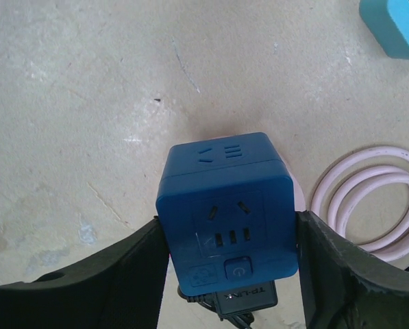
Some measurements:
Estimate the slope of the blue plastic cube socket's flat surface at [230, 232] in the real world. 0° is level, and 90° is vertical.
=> 3 degrees
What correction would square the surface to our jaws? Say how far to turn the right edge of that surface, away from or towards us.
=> turn it towards us by 8 degrees
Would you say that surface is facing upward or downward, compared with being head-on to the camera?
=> downward
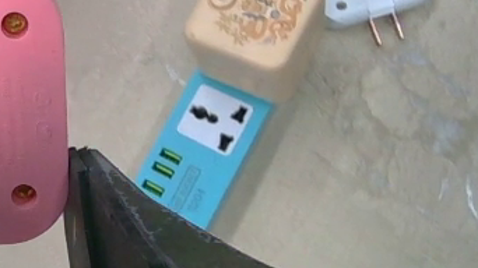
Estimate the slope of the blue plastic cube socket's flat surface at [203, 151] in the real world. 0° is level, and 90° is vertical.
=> 0 degrees
